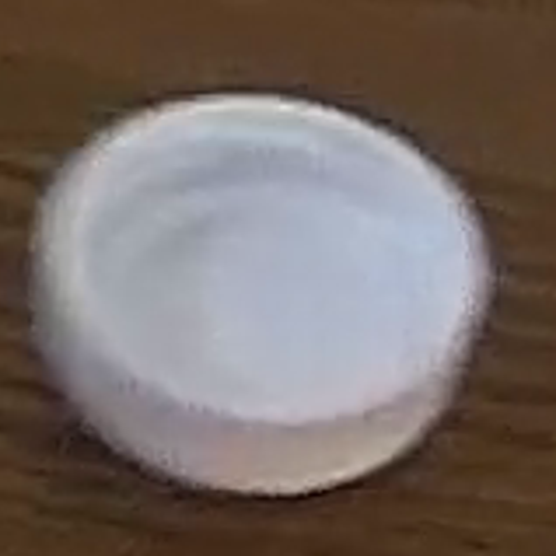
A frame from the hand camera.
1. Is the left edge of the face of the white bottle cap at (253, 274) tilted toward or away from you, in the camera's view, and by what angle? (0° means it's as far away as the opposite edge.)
Toward by 7 degrees.
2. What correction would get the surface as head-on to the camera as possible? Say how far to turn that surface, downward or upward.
Turn it down by 39 degrees.
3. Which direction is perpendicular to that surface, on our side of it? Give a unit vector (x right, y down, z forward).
x=0.10, y=-0.62, z=-0.78
